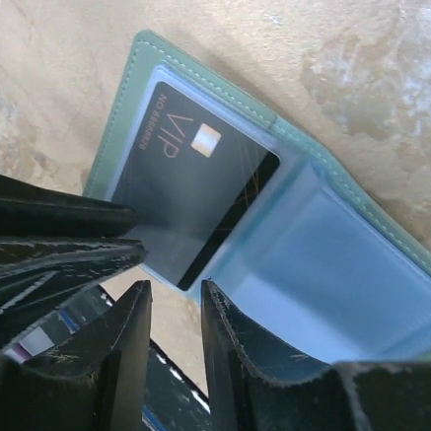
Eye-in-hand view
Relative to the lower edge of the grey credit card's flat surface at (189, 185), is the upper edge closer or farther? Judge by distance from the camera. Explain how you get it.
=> Normal (right, down, forward): (-0.34, 0.47, -0.82)
Result: closer
